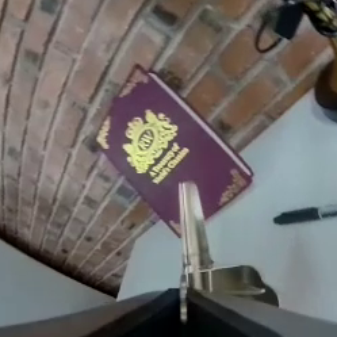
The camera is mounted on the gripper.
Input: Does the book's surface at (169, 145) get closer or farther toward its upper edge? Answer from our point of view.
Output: closer
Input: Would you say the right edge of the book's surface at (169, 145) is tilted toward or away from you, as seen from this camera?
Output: toward me
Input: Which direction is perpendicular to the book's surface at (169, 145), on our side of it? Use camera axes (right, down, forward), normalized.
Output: (-0.48, 0.25, -0.84)
